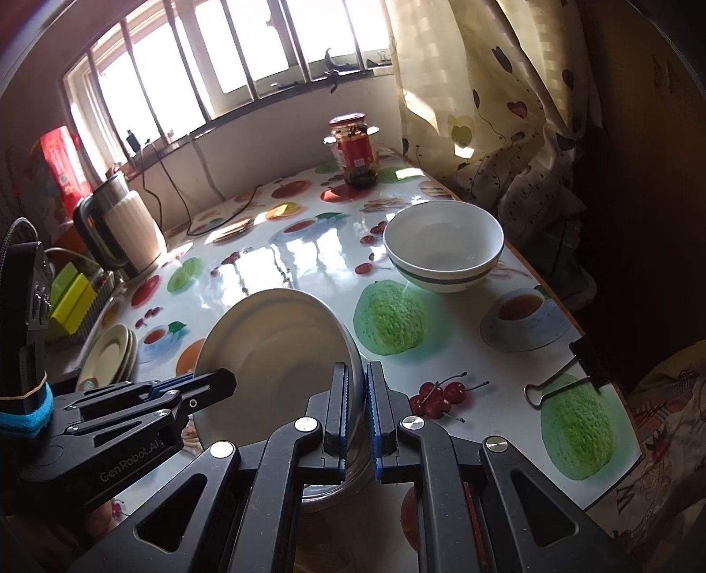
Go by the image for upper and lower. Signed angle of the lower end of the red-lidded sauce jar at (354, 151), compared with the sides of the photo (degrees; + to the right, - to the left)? 14
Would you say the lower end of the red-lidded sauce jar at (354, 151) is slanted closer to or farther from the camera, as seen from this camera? Farther
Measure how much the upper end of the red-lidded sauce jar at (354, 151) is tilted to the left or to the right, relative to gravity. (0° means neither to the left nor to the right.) 0 deg
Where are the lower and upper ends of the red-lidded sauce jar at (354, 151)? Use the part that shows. (363, 187) and (345, 115)
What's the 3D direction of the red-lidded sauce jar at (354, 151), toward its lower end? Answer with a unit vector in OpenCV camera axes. [0.22, 0.71, 0.67]
